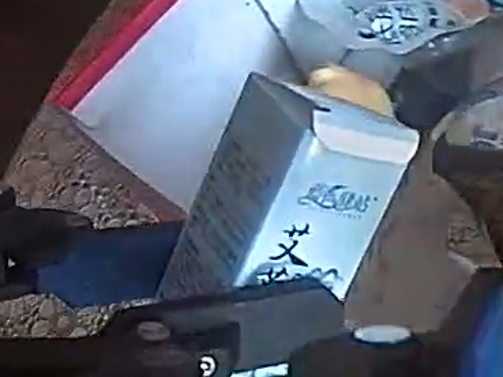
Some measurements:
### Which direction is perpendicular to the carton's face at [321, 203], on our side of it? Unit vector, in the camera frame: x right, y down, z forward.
[0.34, 0.52, -0.79]

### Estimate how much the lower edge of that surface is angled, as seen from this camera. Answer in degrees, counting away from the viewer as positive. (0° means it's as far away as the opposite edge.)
35

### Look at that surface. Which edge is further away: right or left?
The right edge

